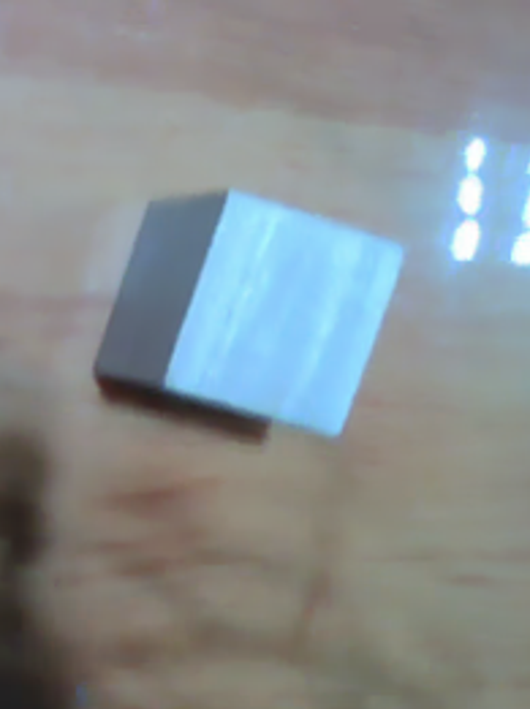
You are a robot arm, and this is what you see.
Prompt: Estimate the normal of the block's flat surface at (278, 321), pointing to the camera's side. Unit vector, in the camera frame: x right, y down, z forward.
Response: x=0.44, y=0.06, z=-0.90

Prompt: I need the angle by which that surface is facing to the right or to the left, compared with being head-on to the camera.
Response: 27° to the right.

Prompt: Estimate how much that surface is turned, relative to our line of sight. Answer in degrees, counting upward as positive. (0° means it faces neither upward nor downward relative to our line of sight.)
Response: -2

